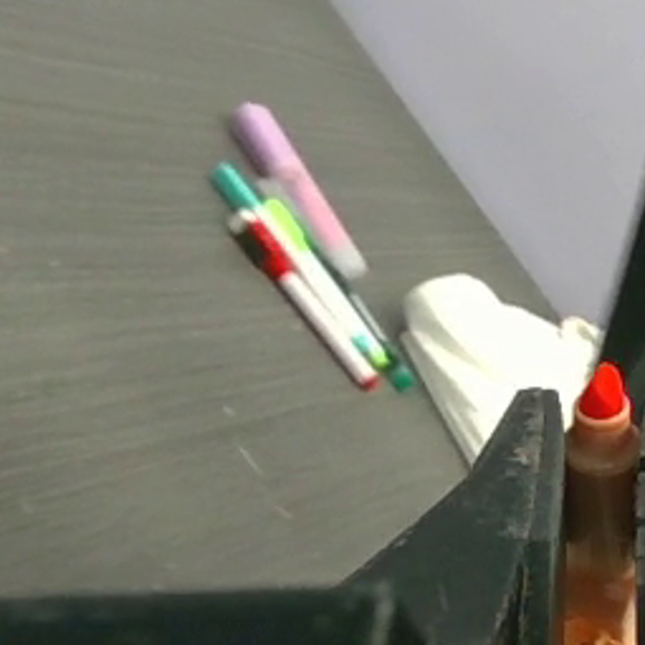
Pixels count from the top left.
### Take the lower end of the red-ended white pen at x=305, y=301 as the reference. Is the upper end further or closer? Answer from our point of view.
further

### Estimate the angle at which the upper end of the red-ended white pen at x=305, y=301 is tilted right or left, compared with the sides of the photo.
37° left

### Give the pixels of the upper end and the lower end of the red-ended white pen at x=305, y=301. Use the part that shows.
x=238, y=211 and x=371, y=388

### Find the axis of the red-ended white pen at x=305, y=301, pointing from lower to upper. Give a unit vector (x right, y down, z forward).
x=-0.59, y=-0.80, z=0.15

